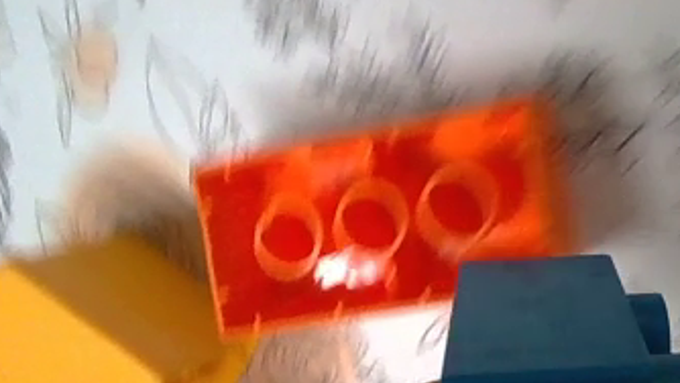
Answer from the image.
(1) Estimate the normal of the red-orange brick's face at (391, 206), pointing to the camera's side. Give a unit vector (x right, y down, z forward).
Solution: x=-0.45, y=0.12, z=-0.89
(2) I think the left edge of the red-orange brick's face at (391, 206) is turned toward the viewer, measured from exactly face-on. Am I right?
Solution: No
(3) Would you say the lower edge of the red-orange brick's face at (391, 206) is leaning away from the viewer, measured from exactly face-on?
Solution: Yes
